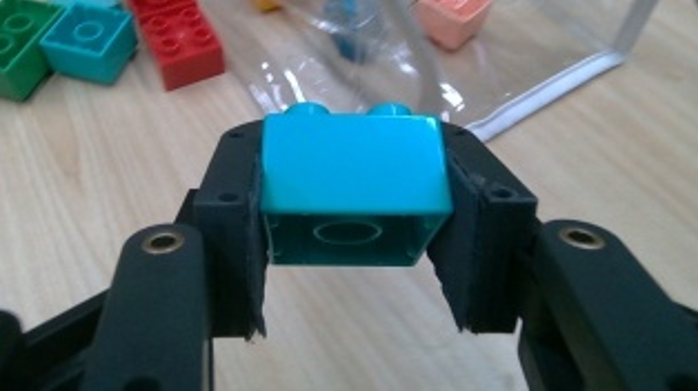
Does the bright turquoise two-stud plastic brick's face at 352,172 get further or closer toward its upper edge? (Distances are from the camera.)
further
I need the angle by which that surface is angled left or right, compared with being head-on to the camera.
right by 4 deg
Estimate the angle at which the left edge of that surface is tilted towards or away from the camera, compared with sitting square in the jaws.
away by 2 deg
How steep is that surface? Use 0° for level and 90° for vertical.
8 deg
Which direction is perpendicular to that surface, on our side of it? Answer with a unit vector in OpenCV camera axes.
[0.05, -0.40, -0.92]
